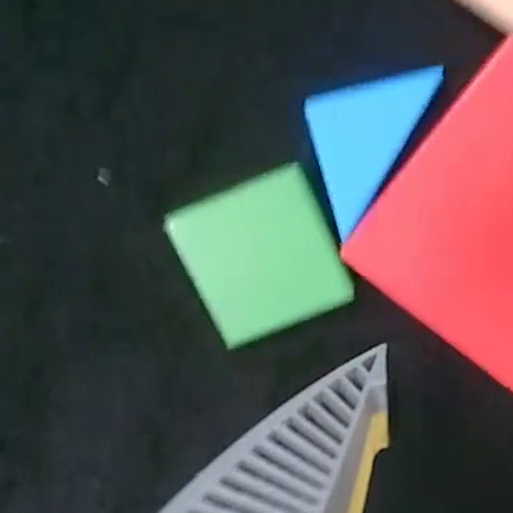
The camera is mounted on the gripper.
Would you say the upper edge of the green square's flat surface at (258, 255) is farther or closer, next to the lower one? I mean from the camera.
Closer.

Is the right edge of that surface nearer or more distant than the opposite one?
Nearer.

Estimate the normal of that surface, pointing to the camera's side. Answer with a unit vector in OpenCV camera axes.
x=-0.17, y=0.25, z=-0.95

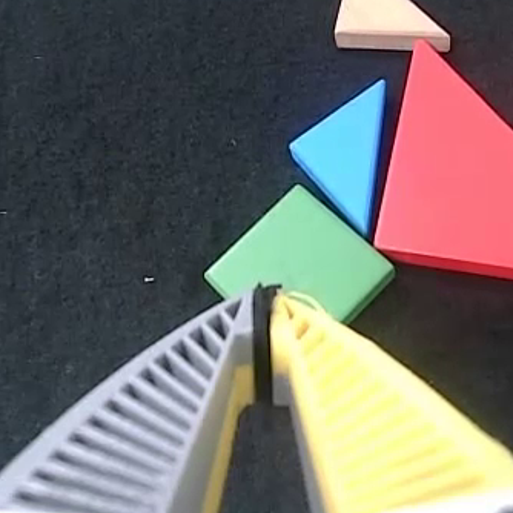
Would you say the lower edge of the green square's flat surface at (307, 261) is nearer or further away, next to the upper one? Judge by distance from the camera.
Nearer.

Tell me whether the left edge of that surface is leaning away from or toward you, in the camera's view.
Away.

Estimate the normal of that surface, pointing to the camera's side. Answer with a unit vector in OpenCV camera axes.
x=-0.25, y=-0.31, z=-0.92

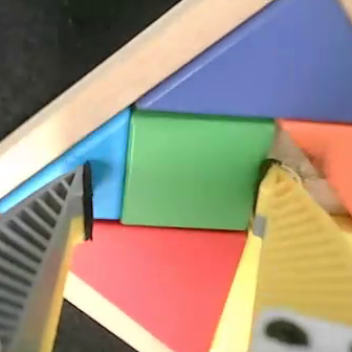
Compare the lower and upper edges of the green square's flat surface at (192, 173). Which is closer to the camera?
Upper.

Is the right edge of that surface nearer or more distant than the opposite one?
More distant.

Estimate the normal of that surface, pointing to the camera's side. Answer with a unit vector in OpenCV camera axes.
x=0.12, y=0.61, z=-0.78

